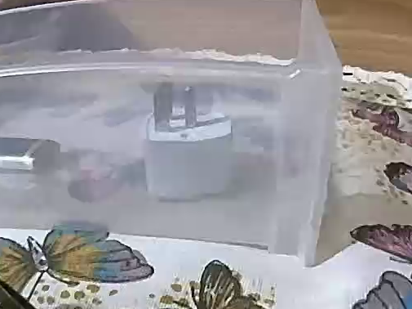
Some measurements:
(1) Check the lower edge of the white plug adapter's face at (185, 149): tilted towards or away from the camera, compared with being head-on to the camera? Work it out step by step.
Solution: Normal (right, down, forward): x=-0.17, y=0.47, z=-0.87
Result: away from the camera
